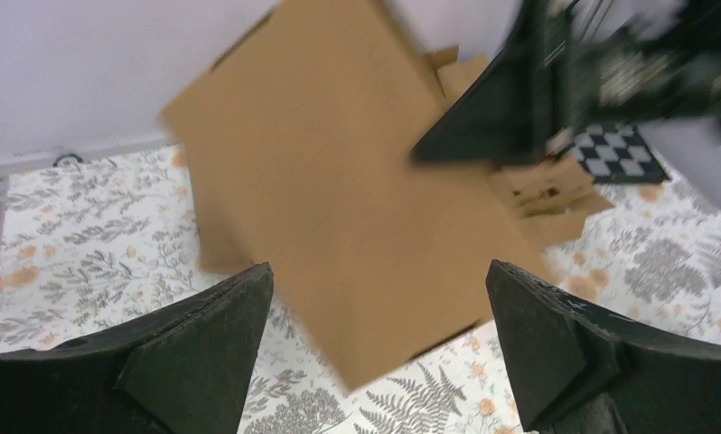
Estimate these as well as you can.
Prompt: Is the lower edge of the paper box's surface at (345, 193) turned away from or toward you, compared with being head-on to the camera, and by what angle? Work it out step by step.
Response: Normal (right, down, forward): (-0.28, 0.16, -0.95)
Result: 6° away from me

